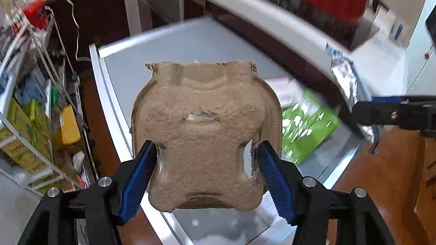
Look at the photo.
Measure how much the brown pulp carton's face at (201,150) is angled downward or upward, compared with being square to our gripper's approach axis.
Up by 26 deg.
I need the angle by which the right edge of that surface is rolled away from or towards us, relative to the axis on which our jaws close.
Towards by 4 deg.
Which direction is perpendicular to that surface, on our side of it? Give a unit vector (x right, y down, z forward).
[0.00, -0.06, -1.00]
